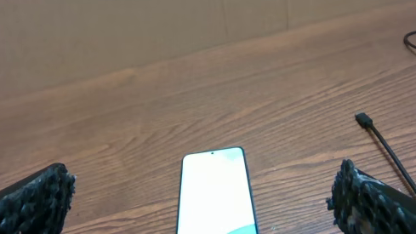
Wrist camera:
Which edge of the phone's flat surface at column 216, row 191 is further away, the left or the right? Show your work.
Normal (right, down, forward): x=-0.19, y=-0.78, z=-0.60
Result: Left.

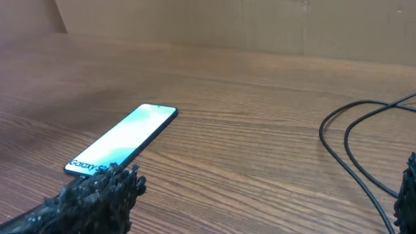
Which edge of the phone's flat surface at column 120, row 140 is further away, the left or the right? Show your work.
Normal (right, down, forward): x=-0.17, y=-0.81, z=-0.55
Result: Left.

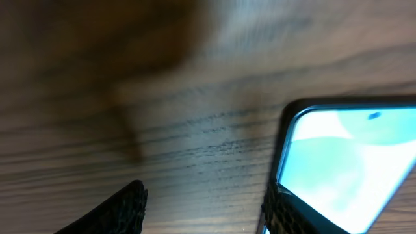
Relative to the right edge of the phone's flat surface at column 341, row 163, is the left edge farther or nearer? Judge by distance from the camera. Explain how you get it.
Normal (right, down, forward): x=0.07, y=0.52, z=-0.85
Result: Nearer.

